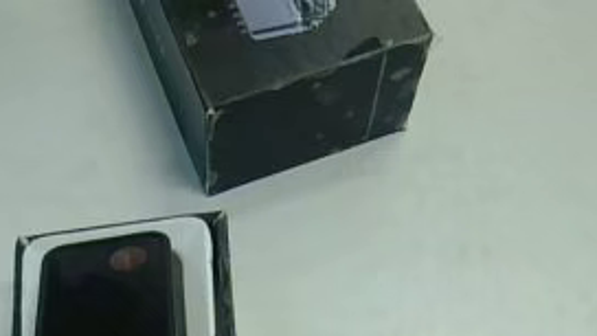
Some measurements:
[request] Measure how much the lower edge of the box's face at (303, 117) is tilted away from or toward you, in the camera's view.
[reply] 42 deg away.
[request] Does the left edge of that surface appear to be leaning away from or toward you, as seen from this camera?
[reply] Toward.
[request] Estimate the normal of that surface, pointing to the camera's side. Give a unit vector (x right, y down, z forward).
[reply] x=0.38, y=0.66, z=-0.65
